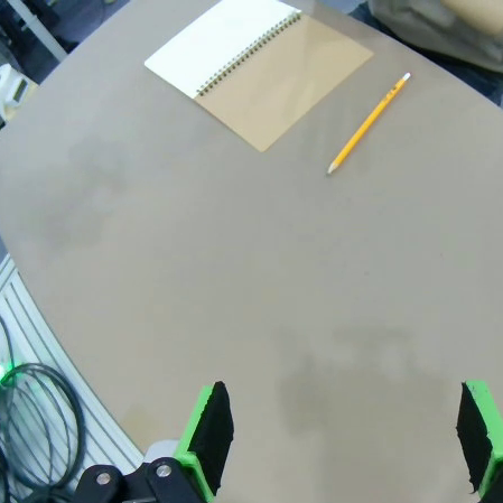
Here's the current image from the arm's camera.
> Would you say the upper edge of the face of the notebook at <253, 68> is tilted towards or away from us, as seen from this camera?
Away
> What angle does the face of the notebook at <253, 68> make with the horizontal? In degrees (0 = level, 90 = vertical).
1°
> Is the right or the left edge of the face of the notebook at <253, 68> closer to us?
Right
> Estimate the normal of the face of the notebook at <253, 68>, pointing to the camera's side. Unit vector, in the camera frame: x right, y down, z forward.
[-0.26, -0.26, -0.93]
